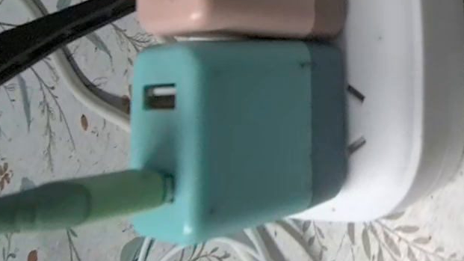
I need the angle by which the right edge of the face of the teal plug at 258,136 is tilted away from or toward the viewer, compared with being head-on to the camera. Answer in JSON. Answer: {"direction": "away", "degrees": 39}
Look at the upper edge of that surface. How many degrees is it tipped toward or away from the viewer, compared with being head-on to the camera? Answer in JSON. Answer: {"direction": "toward", "degrees": 3}
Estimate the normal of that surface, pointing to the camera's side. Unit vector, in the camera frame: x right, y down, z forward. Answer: (0.60, 0.04, -0.80)
